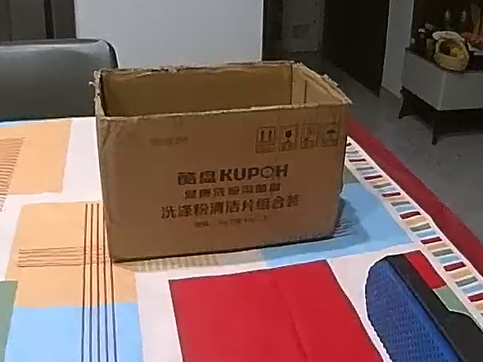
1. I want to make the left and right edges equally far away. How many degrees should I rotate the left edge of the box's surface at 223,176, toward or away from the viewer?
turn it away from the viewer by 14°
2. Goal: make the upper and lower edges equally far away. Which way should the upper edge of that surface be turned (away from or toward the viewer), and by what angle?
turn it away from the viewer by 29°
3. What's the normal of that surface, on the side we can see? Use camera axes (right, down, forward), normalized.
(0.25, 0.48, -0.84)
